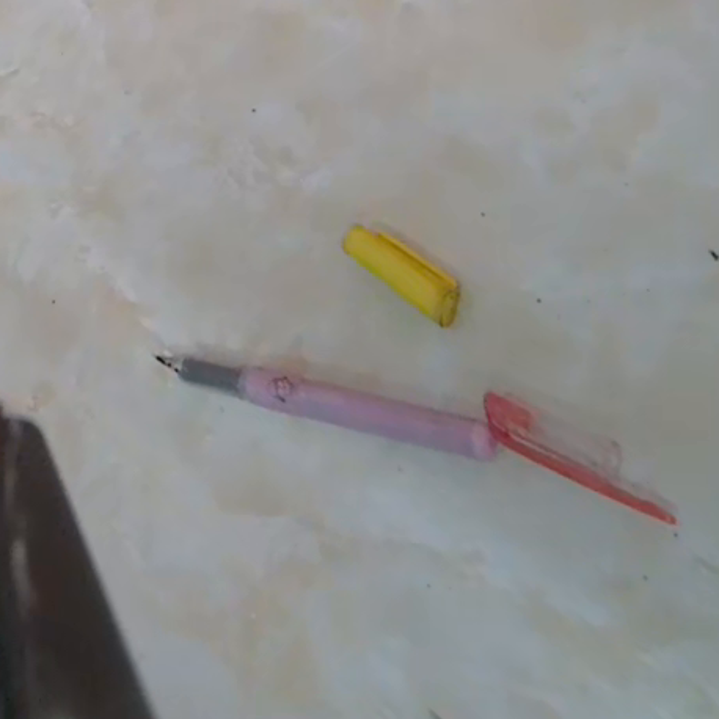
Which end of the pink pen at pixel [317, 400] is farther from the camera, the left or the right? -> left
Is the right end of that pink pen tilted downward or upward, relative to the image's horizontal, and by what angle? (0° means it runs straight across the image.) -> 14° down
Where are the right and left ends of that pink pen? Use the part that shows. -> [497, 444] and [157, 361]
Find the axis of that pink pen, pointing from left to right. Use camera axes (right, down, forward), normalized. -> [0.89, 0.11, -0.44]
